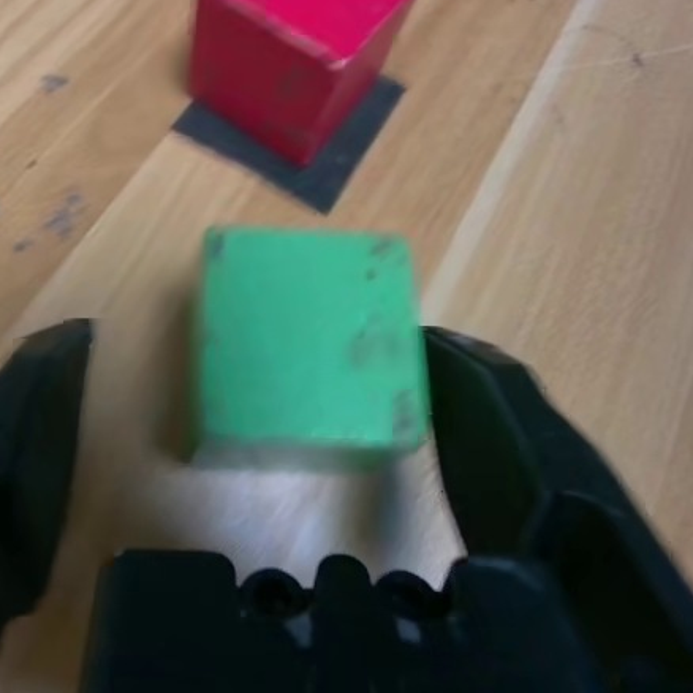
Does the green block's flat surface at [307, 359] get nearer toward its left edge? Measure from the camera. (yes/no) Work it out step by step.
Normal (right, down, forward): x=0.25, y=-0.30, z=-0.92
Result: Yes.

